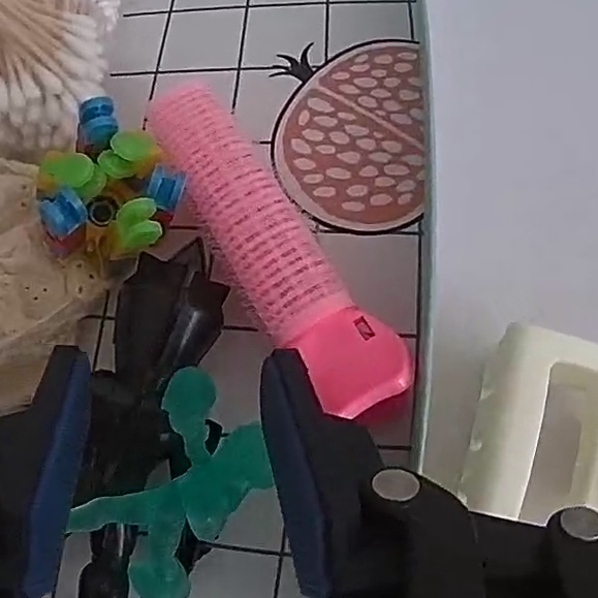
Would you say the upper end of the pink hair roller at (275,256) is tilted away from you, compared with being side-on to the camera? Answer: yes
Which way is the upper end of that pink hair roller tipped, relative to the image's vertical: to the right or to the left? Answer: to the left
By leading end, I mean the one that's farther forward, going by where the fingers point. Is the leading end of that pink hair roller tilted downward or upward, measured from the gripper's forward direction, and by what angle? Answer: upward by 36 degrees
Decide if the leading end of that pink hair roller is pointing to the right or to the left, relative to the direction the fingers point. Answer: to the left
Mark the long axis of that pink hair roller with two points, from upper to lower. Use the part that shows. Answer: (166,89) and (379,424)
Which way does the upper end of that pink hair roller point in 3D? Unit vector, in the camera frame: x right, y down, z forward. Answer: x=-0.50, y=-0.79, z=0.36
